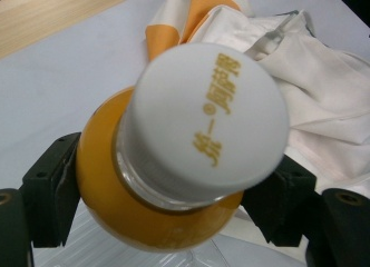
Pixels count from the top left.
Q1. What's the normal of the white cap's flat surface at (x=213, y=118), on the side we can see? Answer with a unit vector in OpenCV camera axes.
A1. [0.28, -0.27, -0.92]

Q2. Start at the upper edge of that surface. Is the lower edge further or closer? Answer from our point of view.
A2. Closer.

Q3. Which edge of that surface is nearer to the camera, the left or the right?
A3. The left edge.

